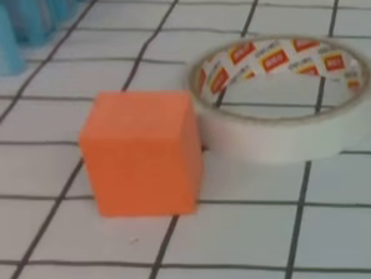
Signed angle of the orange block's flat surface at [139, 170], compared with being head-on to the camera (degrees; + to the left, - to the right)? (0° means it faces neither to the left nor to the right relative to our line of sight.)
7

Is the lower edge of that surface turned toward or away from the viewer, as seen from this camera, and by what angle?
Away by 33 deg.

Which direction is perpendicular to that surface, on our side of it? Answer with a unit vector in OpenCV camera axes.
[-0.06, 0.51, -0.86]

